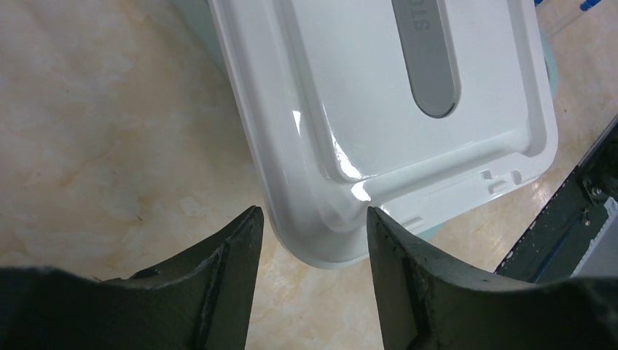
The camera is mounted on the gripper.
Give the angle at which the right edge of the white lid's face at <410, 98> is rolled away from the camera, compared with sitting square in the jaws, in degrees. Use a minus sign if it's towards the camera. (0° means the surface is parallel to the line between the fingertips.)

23

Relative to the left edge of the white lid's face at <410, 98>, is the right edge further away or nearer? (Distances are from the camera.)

Further away.

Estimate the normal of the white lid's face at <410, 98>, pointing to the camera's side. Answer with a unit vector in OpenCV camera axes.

(0.38, 0.02, -0.92)

